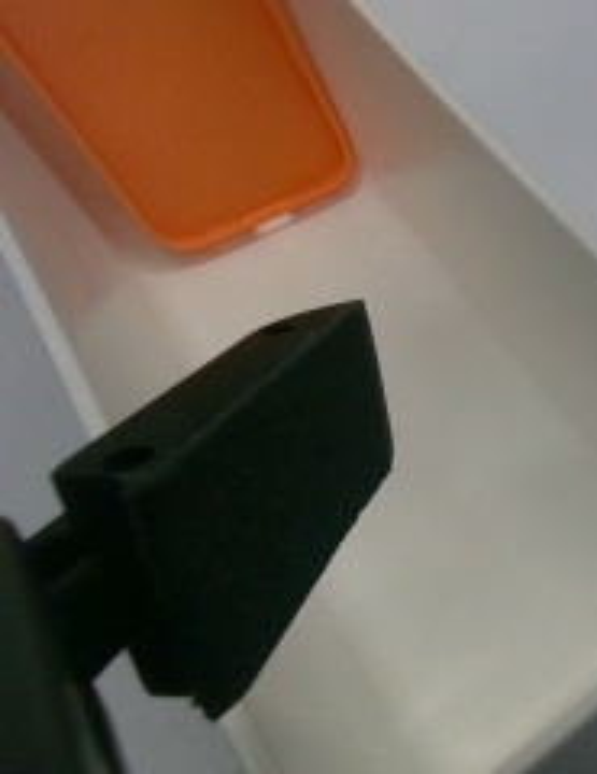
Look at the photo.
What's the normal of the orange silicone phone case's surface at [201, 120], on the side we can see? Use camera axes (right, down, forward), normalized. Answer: [0.20, 0.40, -0.89]
